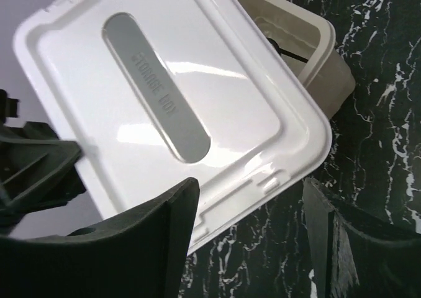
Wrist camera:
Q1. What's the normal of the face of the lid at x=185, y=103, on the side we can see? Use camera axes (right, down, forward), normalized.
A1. x=-0.35, y=-0.10, z=-0.93

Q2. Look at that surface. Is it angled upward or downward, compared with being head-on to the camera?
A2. Up.

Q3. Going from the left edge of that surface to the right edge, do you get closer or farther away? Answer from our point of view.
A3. Closer.

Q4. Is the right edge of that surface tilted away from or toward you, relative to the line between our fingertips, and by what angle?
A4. Toward by 10°.

